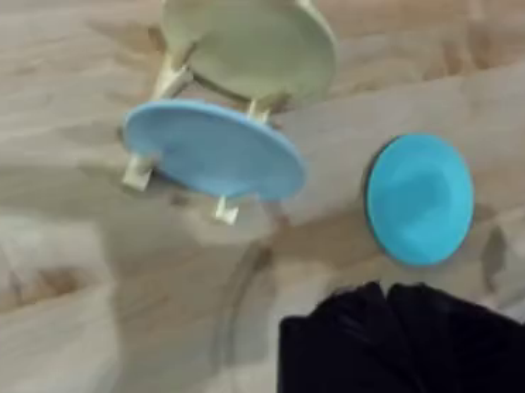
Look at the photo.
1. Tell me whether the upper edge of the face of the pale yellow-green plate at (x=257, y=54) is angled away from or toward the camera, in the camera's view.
toward the camera
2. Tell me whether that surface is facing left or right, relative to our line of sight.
left
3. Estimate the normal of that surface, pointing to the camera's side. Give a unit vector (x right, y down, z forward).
x=-0.24, y=0.90, z=-0.37
